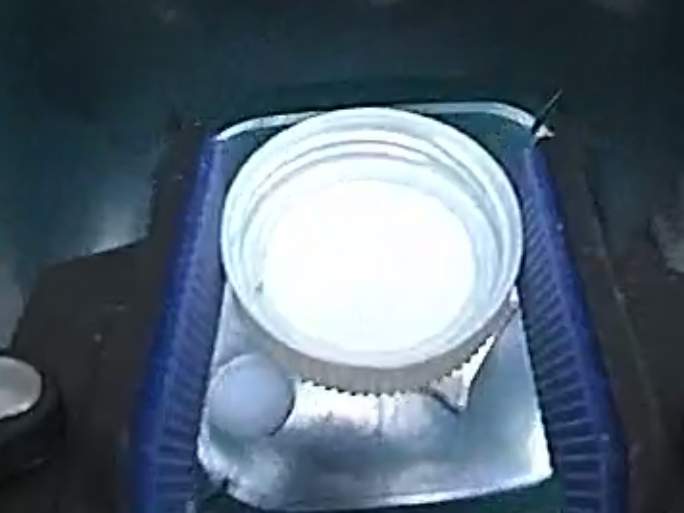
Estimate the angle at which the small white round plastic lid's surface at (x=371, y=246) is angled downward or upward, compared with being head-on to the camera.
26 deg up.

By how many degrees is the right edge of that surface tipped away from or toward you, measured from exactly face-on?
2 deg away.

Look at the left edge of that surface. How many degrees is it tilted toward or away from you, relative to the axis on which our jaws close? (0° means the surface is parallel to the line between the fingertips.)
0 deg.

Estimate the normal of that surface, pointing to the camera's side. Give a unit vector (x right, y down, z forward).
(0.00, -0.44, -0.90)

